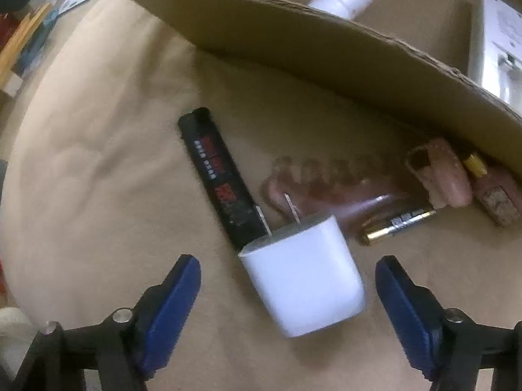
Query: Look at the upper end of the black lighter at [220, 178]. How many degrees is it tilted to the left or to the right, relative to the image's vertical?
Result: To the left by 26°
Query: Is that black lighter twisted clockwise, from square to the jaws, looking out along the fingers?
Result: No
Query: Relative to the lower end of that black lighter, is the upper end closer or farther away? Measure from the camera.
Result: Farther away
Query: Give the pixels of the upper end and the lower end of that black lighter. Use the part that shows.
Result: [190, 111] and [254, 244]
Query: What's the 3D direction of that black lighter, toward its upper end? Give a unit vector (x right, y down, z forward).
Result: (-0.46, -0.86, 0.21)
